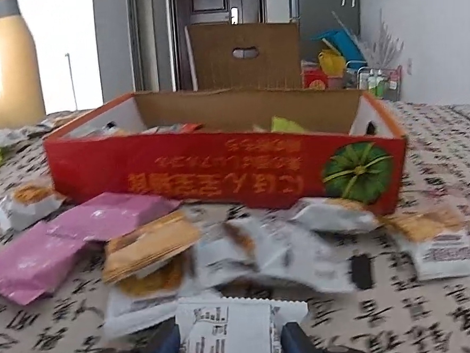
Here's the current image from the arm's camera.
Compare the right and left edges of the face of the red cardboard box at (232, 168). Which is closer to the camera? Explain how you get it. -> Normal (right, down, forward): [-0.15, 0.41, -0.90]
Result: the right edge
